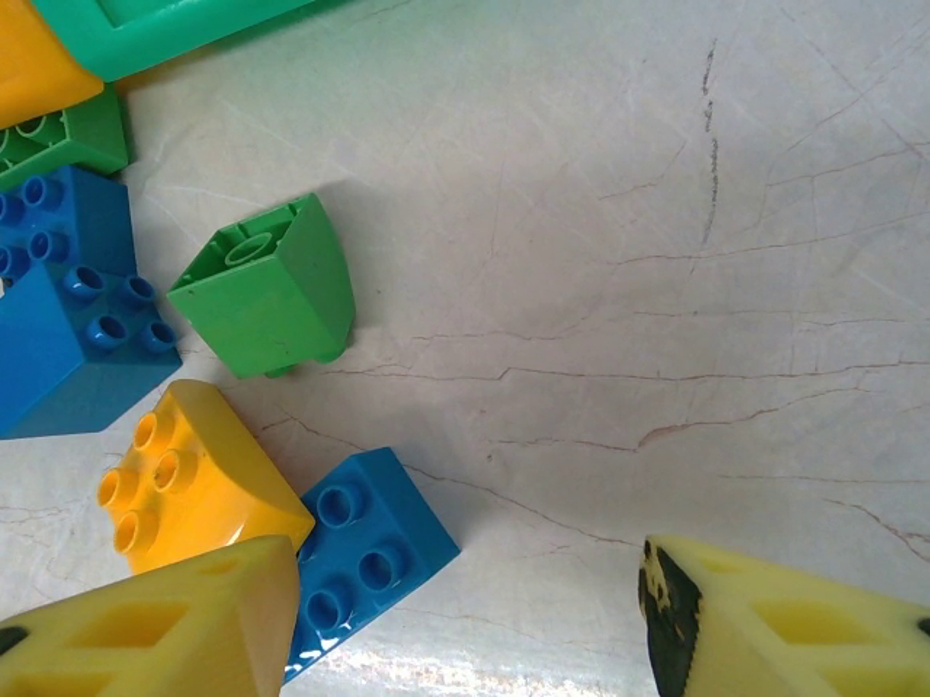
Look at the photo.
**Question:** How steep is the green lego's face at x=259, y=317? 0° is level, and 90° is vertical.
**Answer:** 45 deg

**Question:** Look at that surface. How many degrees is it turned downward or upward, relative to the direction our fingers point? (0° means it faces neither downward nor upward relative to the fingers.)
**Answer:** 13 deg downward

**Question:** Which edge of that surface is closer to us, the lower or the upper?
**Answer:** The upper edge

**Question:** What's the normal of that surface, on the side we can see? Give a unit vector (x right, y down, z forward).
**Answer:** [-0.05, 0.63, -0.77]

